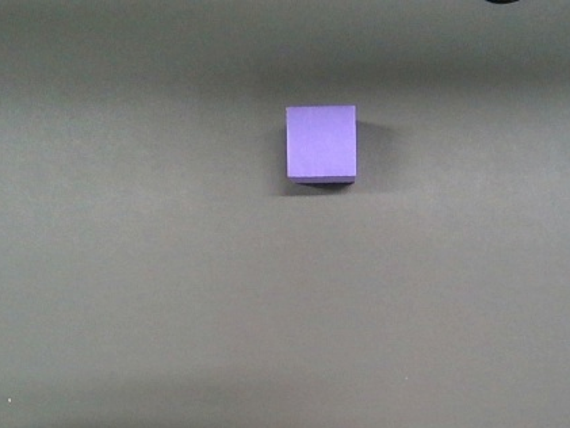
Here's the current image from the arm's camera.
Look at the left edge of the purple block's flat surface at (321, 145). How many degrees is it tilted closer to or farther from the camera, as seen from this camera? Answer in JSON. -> {"direction": "farther", "degrees": 3}
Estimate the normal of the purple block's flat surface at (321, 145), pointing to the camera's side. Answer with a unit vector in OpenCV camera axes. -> [-0.11, -0.02, -0.99]
